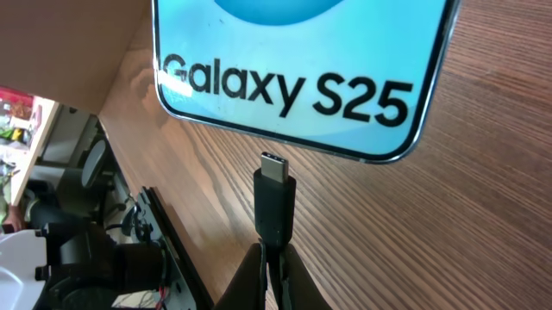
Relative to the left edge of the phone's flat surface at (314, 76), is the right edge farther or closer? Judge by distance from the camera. closer
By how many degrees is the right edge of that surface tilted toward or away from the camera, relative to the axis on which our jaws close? toward the camera by 26°
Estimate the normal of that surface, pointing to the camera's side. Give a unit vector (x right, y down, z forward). [-0.43, 0.23, -0.87]
